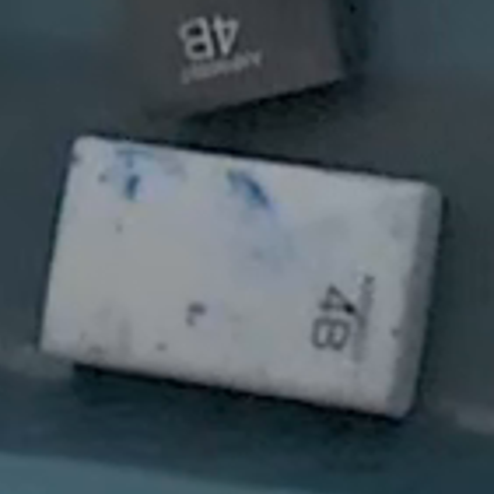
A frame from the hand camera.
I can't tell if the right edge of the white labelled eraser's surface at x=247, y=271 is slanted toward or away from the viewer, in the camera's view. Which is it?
toward

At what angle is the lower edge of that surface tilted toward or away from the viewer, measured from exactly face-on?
9 degrees toward

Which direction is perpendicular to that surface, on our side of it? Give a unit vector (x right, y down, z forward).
(-0.35, -0.15, -0.92)

